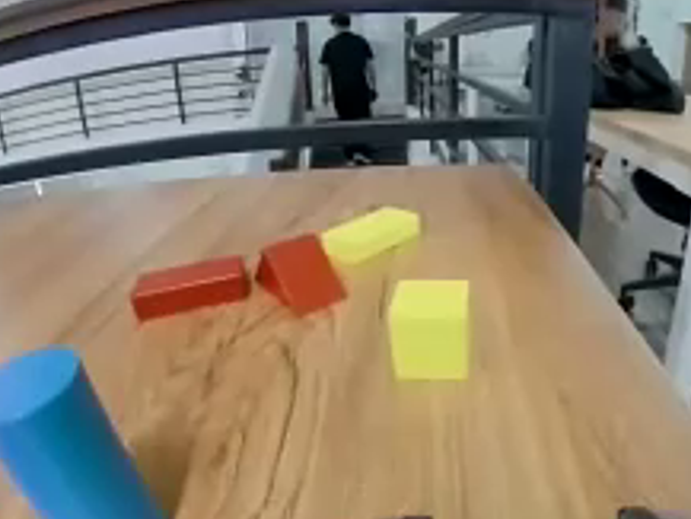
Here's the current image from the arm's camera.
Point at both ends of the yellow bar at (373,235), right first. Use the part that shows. (419,217) and (326,254)
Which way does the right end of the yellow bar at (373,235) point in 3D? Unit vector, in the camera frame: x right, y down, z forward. x=0.81, y=-0.35, z=0.48
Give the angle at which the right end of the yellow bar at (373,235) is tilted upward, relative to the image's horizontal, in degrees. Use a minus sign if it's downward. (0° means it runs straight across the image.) 22
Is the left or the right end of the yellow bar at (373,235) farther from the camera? The right end.
